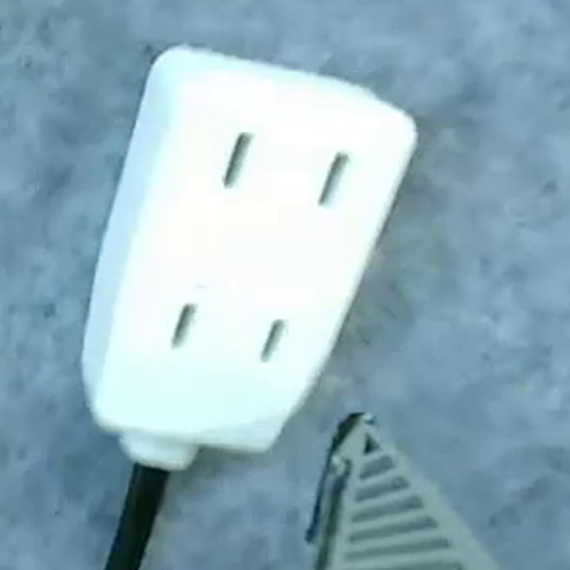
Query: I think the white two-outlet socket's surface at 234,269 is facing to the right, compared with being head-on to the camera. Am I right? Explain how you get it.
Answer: Normal (right, down, forward): (0.27, 0.39, -0.88)
Result: Yep
